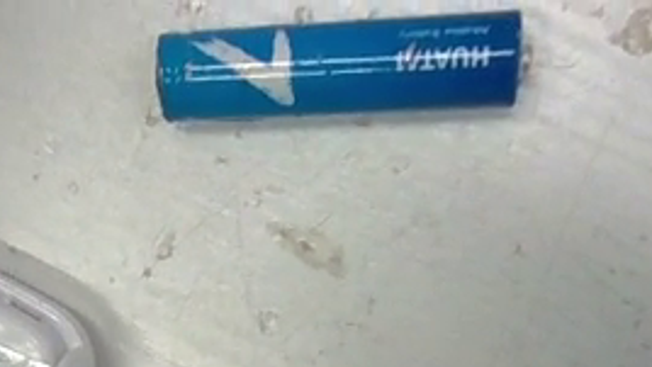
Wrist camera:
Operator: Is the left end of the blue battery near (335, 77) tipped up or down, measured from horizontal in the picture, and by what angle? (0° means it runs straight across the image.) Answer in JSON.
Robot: {"direction": "down", "degrees": 1}
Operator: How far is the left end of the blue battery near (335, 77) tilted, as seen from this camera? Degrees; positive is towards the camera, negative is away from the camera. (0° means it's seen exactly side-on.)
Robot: -7
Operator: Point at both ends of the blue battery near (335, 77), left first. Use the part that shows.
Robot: (156, 81) and (521, 73)
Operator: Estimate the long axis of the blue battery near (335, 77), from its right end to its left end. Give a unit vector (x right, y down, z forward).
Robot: (-0.99, -0.02, 0.12)
